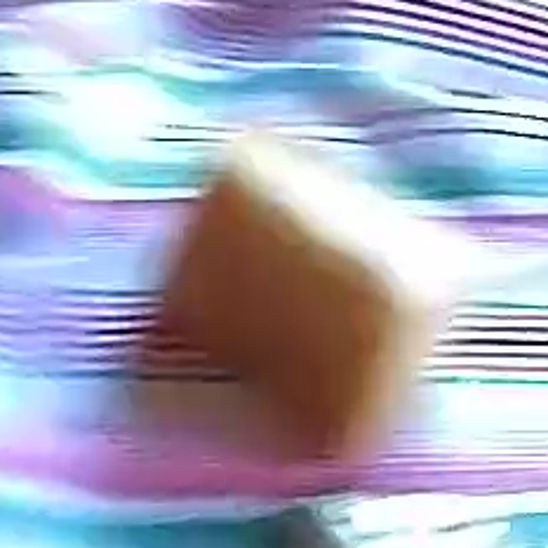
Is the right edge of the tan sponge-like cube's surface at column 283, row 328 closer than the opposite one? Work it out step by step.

Normal (right, down, forward): [-0.48, 0.26, -0.84]
Result: yep

